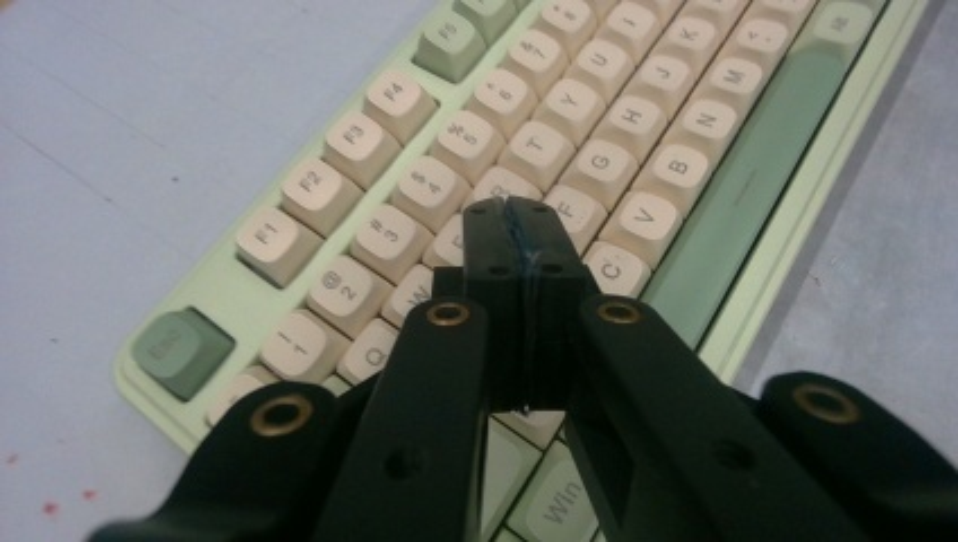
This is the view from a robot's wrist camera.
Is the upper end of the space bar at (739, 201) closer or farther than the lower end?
farther

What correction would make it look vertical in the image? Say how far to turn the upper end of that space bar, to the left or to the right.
turn it 29 deg to the left

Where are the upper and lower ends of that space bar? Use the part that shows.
(829, 42) and (665, 332)

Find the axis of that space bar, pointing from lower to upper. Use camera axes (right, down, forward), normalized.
(0.56, -0.79, 0.25)

